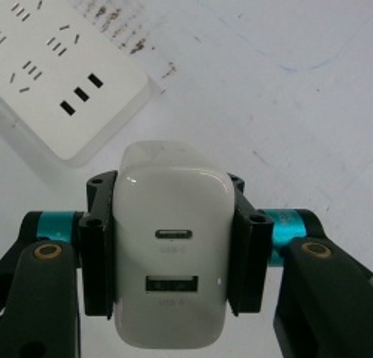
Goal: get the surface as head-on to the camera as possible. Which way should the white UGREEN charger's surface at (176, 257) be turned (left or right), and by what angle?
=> turn it 8° left
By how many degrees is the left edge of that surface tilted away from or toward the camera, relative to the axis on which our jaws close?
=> 1° away from the camera
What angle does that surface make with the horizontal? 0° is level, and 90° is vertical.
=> 21°
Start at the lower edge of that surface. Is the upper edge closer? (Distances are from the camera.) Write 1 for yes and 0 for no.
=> 1
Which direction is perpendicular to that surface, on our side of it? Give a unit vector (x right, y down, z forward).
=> (0.16, 0.23, -0.96)
